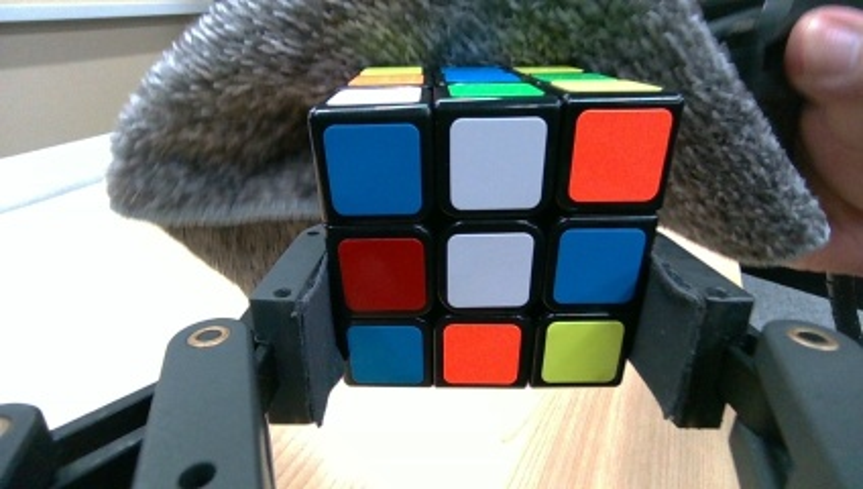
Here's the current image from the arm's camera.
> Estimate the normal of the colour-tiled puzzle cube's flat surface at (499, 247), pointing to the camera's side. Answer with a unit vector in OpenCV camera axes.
(-0.01, 0.42, -0.91)
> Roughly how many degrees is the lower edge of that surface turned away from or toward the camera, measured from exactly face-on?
away from the camera by 25°
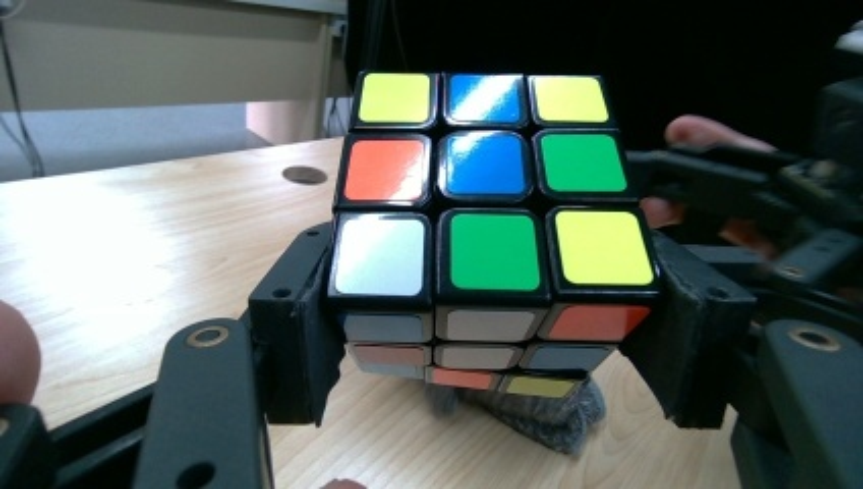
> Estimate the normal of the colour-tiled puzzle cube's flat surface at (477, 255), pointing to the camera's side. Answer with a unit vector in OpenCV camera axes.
(-0.02, -0.41, -0.91)
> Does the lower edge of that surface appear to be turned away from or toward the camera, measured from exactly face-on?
toward the camera
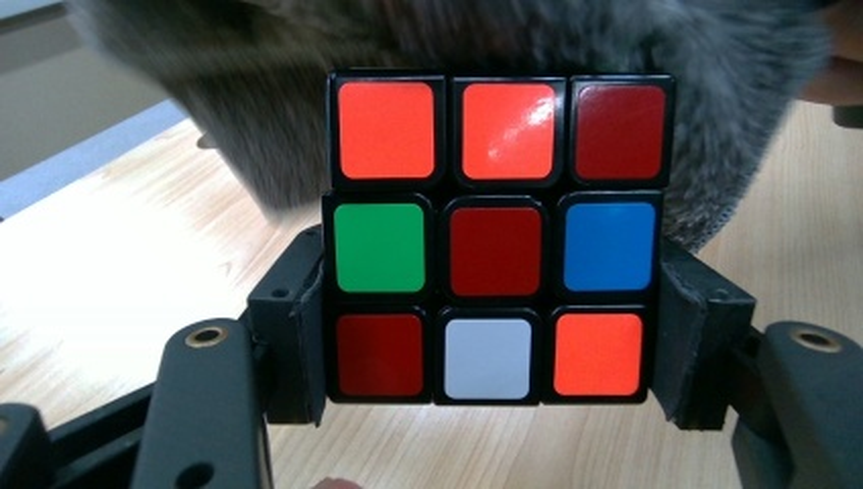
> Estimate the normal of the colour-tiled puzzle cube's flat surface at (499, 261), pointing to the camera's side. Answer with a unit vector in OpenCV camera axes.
(-0.03, 0.15, -0.99)
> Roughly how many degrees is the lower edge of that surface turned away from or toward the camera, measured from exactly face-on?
away from the camera by 11°
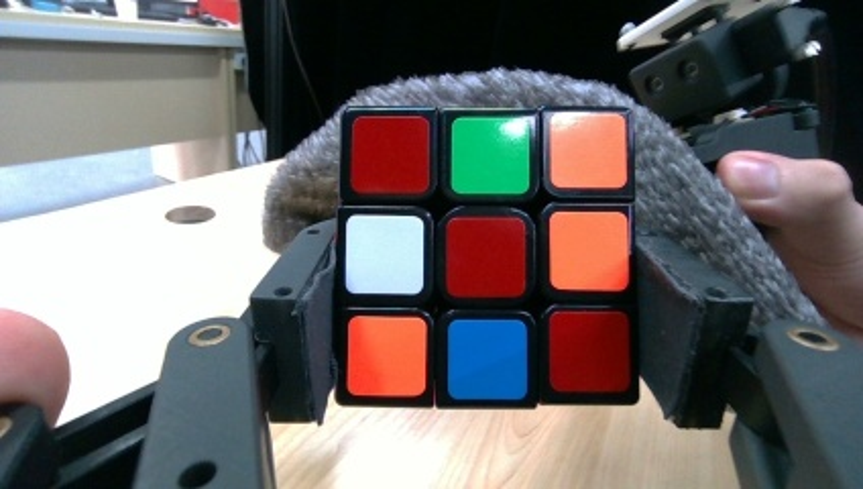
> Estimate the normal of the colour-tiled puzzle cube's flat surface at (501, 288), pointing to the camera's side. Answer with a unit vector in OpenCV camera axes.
(-0.04, -0.04, -1.00)
